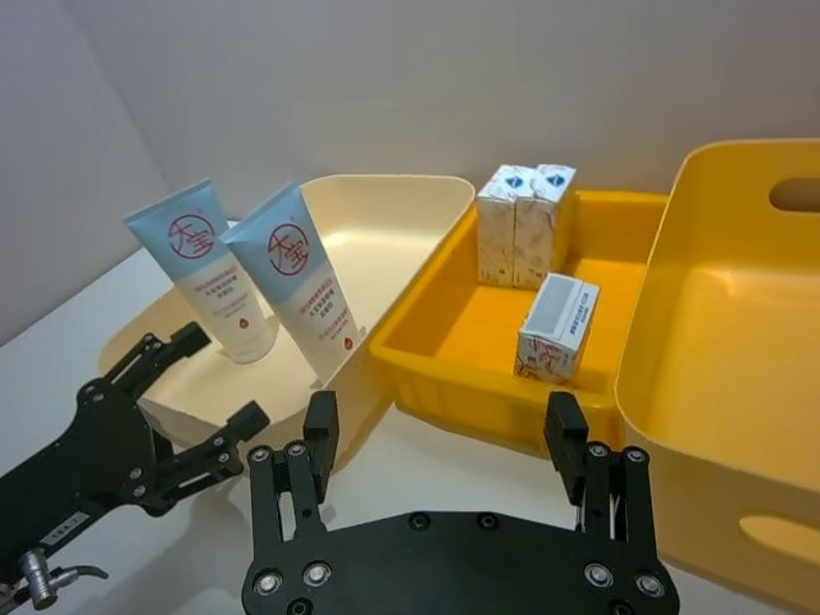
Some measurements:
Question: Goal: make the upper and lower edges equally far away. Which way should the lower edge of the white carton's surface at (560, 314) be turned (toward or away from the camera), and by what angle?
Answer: turn it 45° away from the camera

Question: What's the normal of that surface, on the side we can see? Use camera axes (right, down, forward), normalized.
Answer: (-0.05, -0.71, -0.70)

